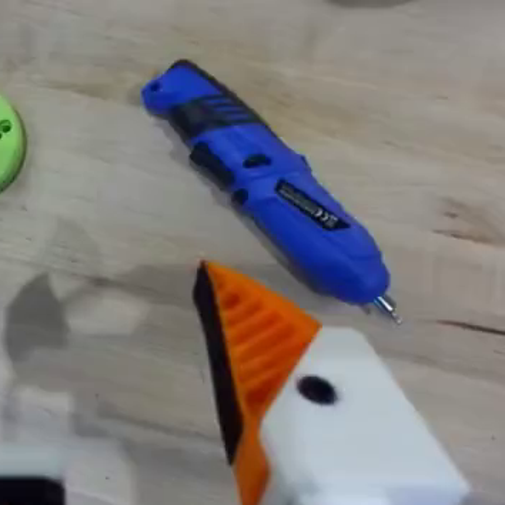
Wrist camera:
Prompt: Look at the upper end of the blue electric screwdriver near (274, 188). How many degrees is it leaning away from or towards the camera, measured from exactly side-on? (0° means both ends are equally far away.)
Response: Away by 4°.

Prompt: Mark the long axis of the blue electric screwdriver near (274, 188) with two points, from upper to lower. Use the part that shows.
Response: (163, 68) and (398, 323)

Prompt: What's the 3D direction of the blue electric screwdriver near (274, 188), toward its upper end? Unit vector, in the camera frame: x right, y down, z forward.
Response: x=-0.63, y=-0.77, z=0.00

